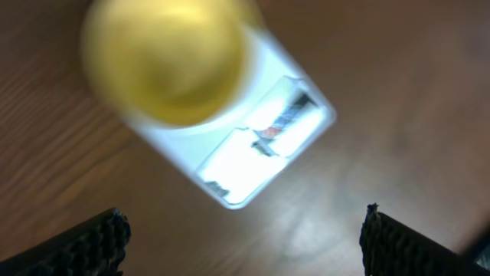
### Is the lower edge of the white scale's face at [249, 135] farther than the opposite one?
yes

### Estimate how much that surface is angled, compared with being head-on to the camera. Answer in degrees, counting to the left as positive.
-9

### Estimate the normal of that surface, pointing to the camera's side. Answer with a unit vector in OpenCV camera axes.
[0.13, 0.16, -0.98]

